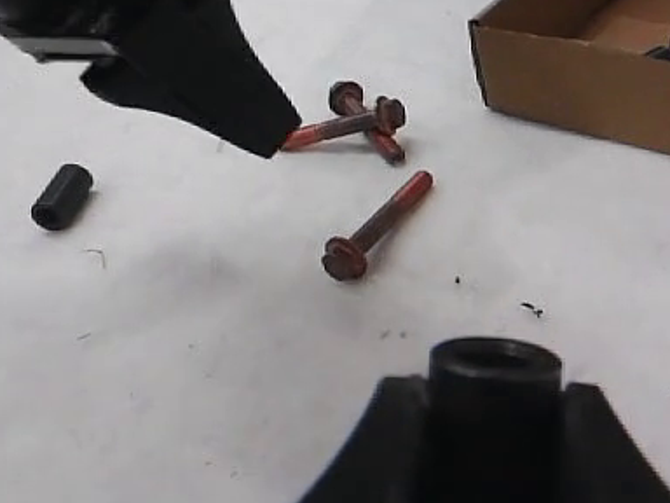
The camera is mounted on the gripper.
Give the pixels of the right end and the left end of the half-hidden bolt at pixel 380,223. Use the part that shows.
431,174 and 329,273

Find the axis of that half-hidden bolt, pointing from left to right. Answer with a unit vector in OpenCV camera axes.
x=0.57, y=-0.55, z=0.61

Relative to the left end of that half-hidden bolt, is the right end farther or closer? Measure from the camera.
farther

